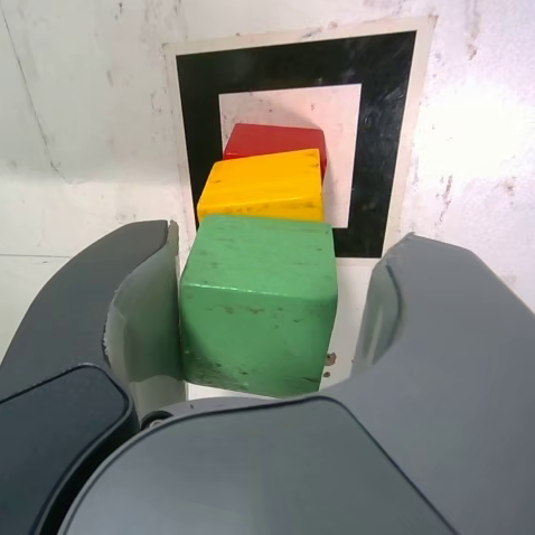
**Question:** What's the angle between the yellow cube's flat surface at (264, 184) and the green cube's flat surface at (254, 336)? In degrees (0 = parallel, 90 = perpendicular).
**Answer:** 80°.

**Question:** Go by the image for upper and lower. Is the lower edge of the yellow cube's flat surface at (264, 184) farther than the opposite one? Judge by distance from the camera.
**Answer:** No.

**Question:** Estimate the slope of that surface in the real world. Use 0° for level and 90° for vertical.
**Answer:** 88°.

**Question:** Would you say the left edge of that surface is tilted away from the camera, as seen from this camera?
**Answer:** Yes.

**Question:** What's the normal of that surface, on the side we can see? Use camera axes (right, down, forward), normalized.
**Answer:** [-0.08, -0.80, -0.60]

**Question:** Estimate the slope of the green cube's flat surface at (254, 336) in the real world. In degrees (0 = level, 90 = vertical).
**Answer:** 7°.

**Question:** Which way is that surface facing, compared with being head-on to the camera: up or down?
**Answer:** Down.

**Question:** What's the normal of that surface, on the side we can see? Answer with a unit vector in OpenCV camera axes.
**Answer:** [-0.06, 0.46, -0.89]

